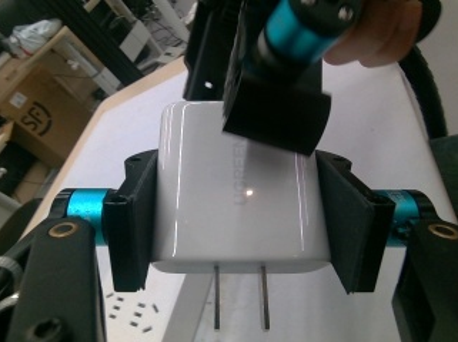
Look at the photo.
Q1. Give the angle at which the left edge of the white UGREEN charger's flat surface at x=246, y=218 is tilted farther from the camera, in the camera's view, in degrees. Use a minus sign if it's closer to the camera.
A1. -6

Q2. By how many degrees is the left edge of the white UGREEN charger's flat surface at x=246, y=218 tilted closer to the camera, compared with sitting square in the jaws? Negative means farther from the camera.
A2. -1

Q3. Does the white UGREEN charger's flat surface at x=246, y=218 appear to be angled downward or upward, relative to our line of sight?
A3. up

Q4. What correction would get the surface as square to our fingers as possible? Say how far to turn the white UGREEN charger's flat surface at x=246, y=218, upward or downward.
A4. turn it down by 37°

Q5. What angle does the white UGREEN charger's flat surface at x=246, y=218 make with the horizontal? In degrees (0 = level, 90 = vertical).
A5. 40°

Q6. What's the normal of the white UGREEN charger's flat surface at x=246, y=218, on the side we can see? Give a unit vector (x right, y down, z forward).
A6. x=0.05, y=-0.33, z=-0.94

